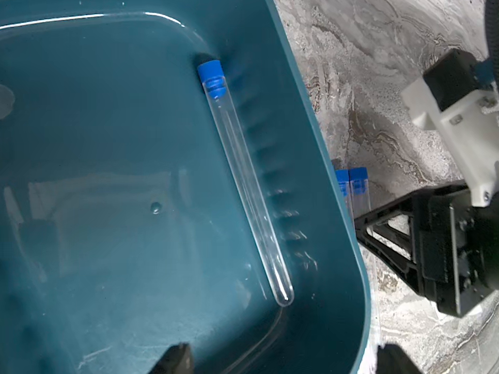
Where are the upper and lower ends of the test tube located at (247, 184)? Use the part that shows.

(206, 61) and (287, 305)

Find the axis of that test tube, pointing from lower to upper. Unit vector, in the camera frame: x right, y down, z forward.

(-0.33, -0.94, -0.10)

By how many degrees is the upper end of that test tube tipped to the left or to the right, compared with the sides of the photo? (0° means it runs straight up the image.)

18° to the left

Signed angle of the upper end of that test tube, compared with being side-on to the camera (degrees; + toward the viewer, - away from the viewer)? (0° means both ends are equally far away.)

6

